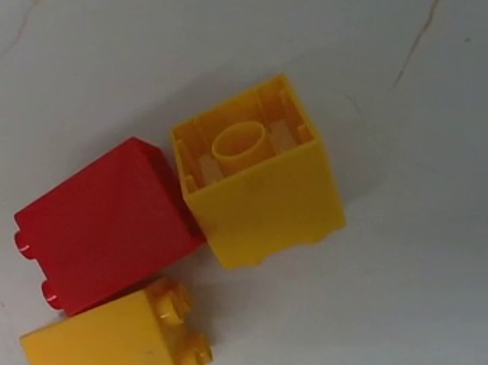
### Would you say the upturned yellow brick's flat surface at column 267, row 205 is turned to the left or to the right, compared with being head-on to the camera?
To the right.

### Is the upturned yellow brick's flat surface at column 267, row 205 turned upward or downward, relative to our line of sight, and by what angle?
Downward by 39 degrees.

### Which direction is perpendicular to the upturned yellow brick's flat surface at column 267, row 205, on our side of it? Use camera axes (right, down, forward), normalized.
x=0.22, y=0.57, z=-0.79

